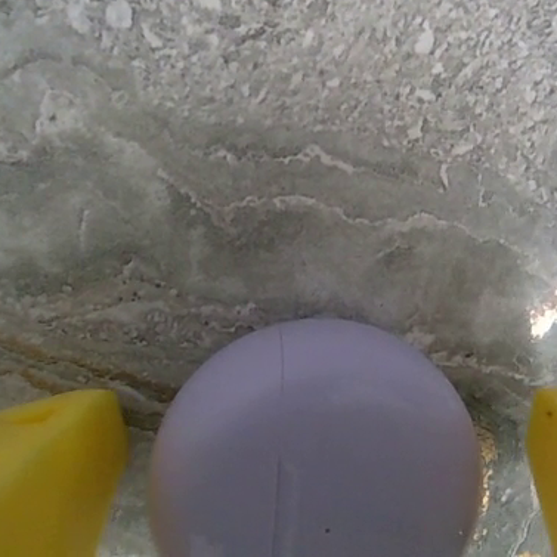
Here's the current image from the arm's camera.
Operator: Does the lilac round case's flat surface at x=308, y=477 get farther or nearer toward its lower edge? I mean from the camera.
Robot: farther
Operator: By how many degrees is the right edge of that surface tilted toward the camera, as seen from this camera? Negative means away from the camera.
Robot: 2
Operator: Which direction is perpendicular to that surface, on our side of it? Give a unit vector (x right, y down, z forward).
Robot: [-0.08, 0.08, -0.99]
